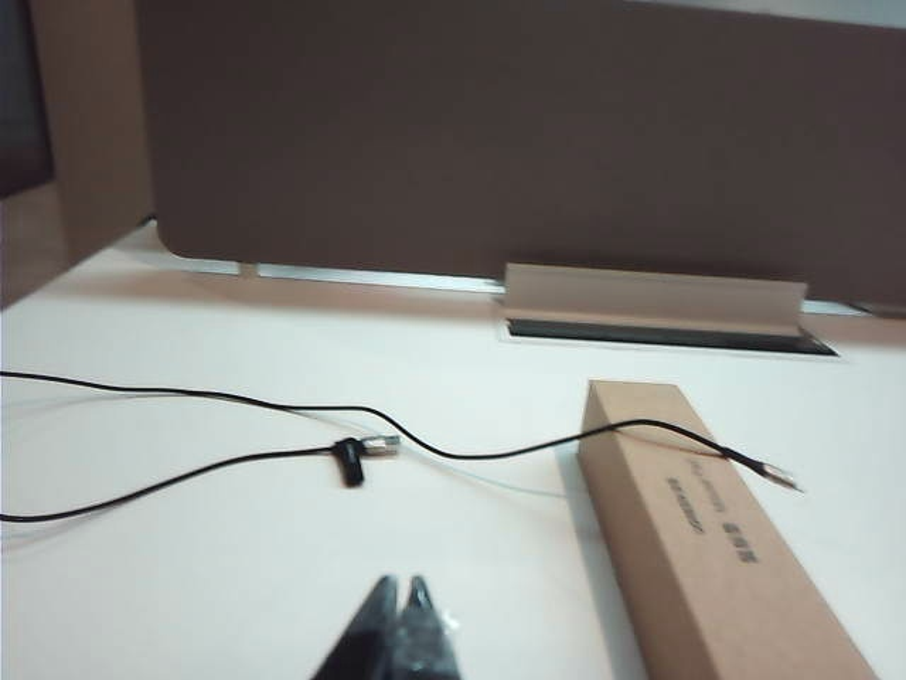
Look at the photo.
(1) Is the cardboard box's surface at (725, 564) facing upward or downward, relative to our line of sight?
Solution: upward
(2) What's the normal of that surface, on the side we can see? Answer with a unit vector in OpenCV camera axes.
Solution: (0.06, -0.91, -0.40)
